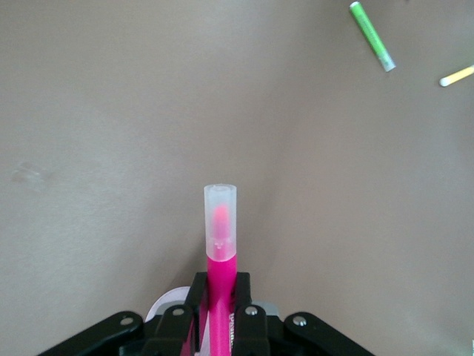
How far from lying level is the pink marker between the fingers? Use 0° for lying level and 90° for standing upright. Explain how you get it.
Ends: upper (221, 185); lower (220, 355)
Axis, lower to upper (right, down, forward): (0.02, -0.98, -0.20)
Up: (0.34, -0.21, -0.92)
Result: 23°
